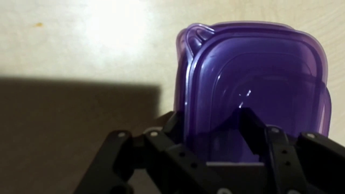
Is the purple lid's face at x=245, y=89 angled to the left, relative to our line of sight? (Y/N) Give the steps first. Normal (right, down, forward): x=0.18, y=0.14, z=-0.97
Result: N
